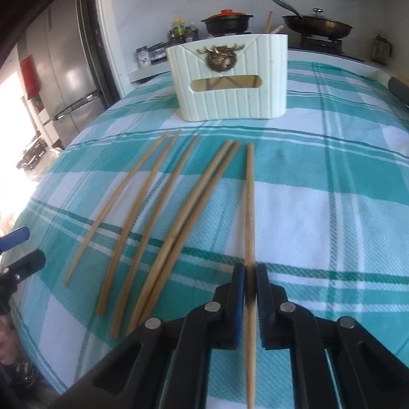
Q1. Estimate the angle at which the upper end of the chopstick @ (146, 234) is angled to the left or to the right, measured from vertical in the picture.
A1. To the right by 22°.

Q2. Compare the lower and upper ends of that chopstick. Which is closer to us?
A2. The lower end.

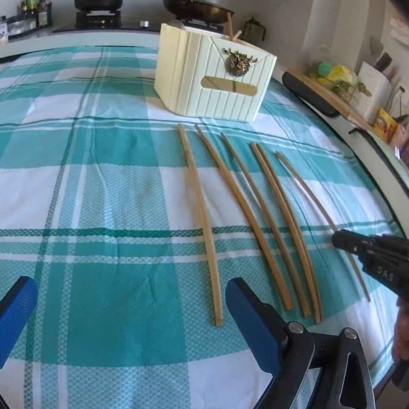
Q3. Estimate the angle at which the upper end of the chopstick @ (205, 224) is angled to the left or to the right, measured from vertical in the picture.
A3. To the left by 12°.

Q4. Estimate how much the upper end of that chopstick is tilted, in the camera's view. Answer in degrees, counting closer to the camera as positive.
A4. -42

